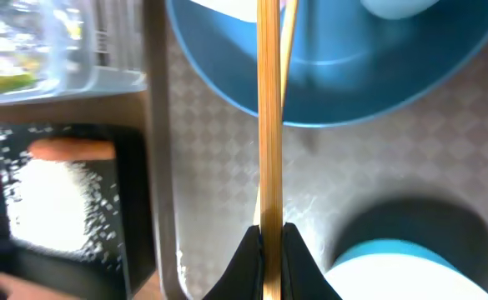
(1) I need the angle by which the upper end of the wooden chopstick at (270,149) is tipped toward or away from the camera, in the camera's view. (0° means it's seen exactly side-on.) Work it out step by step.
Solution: Ends: upper (267,0); lower (273,299)
Axis, lower to upper (right, down, forward): [-0.02, -1.00, -0.02]
Result: 2° toward
